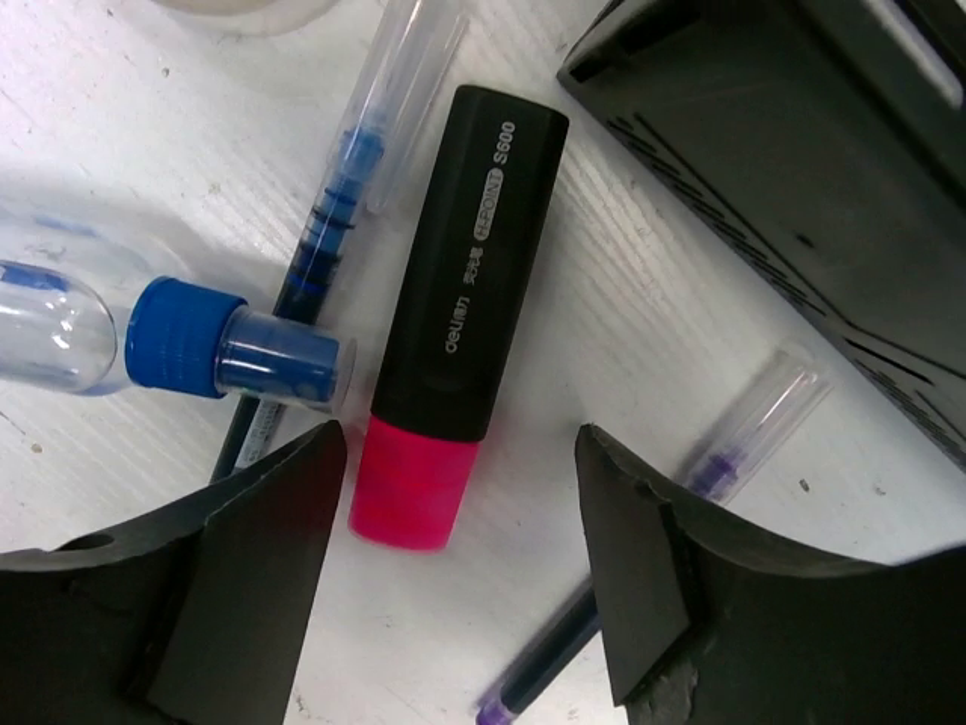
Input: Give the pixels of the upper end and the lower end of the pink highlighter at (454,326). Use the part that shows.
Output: (519,98) and (393,546)
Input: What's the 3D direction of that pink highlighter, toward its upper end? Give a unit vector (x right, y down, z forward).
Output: x=0.28, y=-0.93, z=-0.26
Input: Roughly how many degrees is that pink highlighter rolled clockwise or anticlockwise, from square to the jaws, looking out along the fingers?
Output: 19 degrees clockwise
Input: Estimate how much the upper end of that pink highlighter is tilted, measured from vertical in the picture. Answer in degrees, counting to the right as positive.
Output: 16
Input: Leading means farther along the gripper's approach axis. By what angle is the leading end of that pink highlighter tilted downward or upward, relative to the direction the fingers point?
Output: 55 degrees up
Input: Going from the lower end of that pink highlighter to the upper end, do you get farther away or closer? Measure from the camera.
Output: closer
